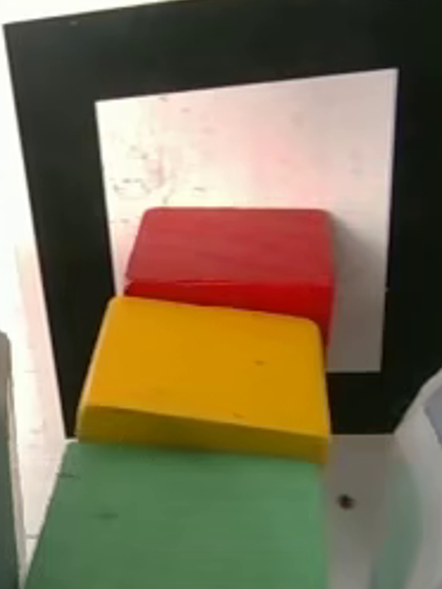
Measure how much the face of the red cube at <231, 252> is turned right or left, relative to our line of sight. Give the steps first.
Normal (right, down, forward): [0.04, -0.90, -0.43]
Result: right by 5 degrees
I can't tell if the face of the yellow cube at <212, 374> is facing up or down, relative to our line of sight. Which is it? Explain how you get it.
Normal (right, down, forward): [0.09, -0.89, -0.44]
Result: up
